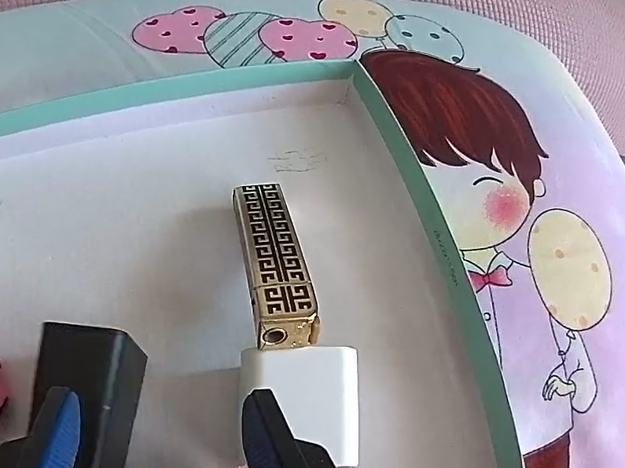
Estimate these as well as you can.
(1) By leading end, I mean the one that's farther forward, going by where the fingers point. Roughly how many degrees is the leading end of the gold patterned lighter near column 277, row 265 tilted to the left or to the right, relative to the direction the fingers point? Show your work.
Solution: Ends: upper column 257, row 181; lower column 294, row 348
Axis, lower to upper (right, down, forward): (-0.21, -0.63, 0.75)
Fingers: (-0.31, -0.18, 0.93)
Result: right by 2°
